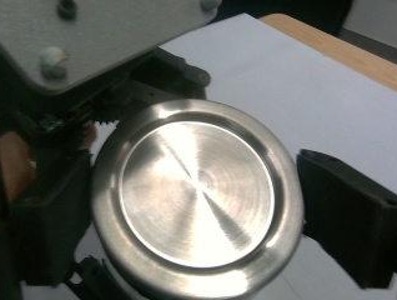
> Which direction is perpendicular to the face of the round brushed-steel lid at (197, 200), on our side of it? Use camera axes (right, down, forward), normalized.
(0.17, -0.44, -0.88)
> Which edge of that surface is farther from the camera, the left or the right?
Right.
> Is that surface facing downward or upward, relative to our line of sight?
Up.
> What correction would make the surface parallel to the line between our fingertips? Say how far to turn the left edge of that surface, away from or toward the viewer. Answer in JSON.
{"turn": "away", "degrees": 4}
